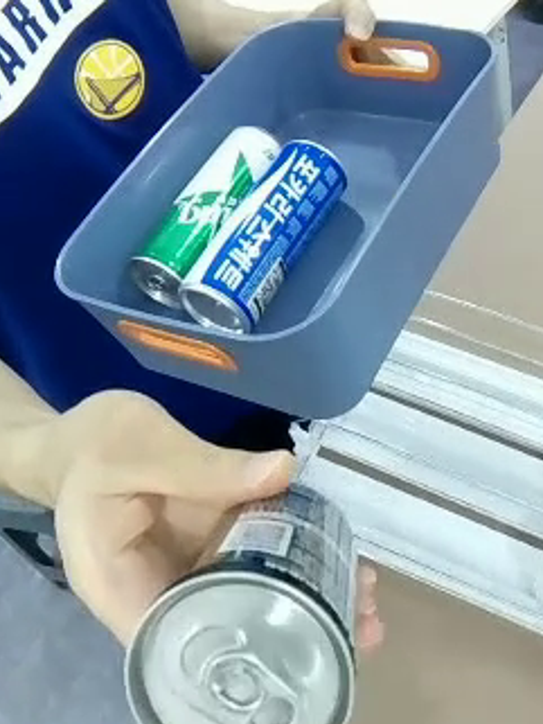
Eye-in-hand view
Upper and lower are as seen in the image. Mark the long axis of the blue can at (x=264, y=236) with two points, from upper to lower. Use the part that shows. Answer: (x=326, y=150) and (x=205, y=325)
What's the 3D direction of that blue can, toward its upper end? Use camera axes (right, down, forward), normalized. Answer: (0.48, -0.80, 0.37)
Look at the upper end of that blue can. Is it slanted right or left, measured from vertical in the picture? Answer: Right
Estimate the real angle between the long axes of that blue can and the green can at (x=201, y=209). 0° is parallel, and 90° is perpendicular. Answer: 2 degrees
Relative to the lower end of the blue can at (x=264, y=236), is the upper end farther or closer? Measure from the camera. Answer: Farther
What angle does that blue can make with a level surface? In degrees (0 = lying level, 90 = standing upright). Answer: 1 degree
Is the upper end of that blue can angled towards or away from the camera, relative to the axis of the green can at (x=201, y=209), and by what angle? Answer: Towards by 2 degrees
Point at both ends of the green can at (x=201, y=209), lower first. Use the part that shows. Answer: (x=142, y=291) and (x=263, y=129)
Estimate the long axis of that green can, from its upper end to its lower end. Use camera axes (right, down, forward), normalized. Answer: (-0.46, 0.79, -0.41)
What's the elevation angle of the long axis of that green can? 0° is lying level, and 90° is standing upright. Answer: 3 degrees
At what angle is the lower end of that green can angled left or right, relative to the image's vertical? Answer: Left by 37 degrees
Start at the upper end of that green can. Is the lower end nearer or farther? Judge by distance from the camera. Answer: Nearer
